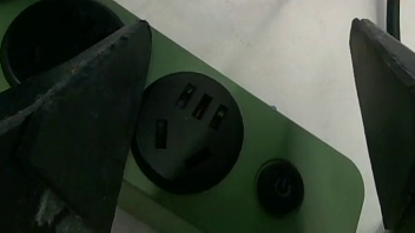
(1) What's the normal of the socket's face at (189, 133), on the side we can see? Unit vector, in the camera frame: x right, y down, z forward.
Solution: (0.32, -0.27, -0.91)
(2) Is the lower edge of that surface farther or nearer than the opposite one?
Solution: nearer
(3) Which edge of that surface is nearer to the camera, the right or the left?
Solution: the left edge
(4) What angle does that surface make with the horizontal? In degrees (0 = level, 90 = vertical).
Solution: 1°
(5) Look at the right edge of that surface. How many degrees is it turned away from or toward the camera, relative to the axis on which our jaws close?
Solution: away from the camera by 25°
